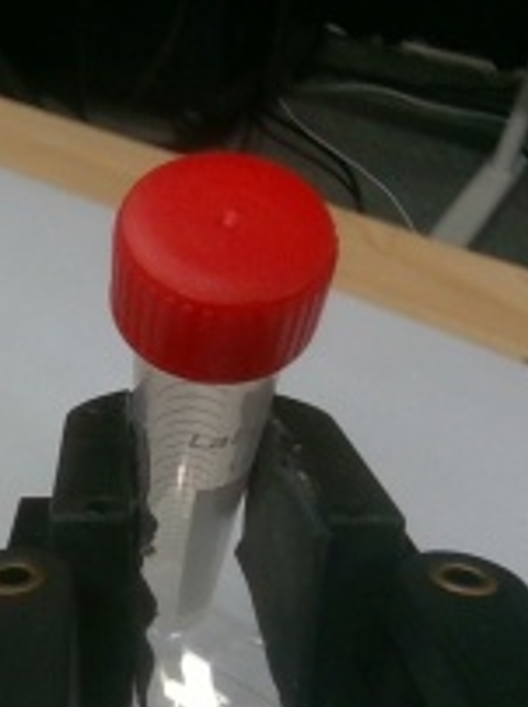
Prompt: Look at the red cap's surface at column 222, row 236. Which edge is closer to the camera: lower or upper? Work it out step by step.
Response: Normal (right, down, forward): (0.17, -0.57, -0.80)
Result: The lower edge.

